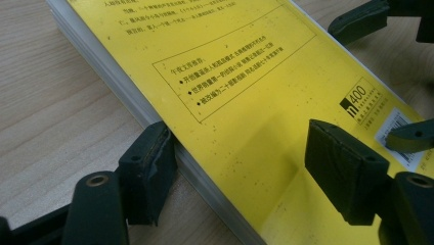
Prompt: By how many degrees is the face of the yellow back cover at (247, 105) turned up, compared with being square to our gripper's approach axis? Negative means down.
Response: 42

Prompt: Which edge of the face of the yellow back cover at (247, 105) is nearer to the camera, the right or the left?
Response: left

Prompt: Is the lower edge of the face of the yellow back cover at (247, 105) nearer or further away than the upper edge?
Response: nearer

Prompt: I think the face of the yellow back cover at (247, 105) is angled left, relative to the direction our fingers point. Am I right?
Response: no

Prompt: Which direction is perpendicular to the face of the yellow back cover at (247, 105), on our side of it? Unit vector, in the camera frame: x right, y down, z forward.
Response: x=0.30, y=-0.40, z=-0.87

